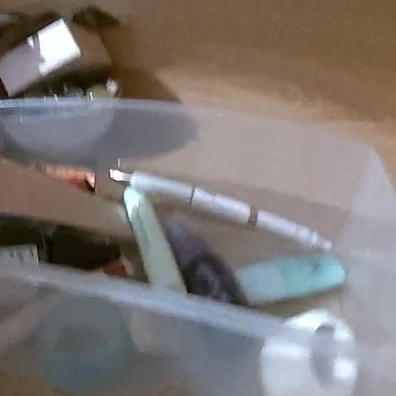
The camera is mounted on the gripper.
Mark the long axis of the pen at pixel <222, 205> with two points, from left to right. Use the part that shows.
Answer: <109, 173> and <331, 247>
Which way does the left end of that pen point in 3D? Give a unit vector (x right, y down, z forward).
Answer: [-0.96, -0.29, 0.06]
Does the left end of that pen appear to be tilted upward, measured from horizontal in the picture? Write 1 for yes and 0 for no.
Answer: 1
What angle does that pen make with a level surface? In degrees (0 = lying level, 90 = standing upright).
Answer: 9 degrees
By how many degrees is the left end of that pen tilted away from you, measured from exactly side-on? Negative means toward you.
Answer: 0
